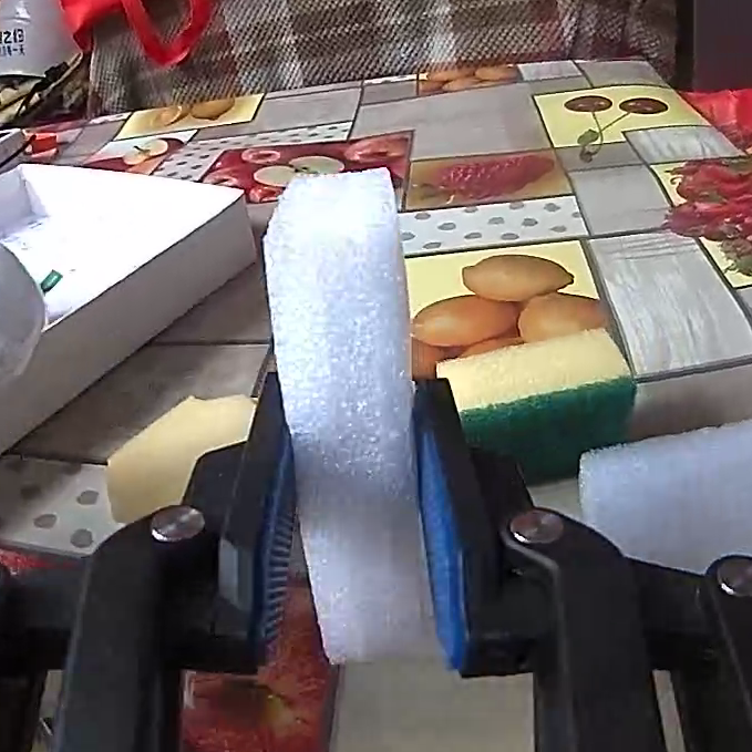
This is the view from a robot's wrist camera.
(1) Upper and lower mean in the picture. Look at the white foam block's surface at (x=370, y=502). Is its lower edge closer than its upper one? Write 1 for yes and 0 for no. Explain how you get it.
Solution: Normal (right, down, forward): (0.02, 0.41, -0.91)
Result: 0
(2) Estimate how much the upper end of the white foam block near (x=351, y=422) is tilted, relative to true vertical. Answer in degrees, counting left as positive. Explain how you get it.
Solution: Ends: upper (x=323, y=174); lower (x=381, y=668)
Axis, lower to upper (right, down, forward): (-0.09, -0.92, -0.38)
Up: (-0.15, -0.77, -0.62)
Result: -6
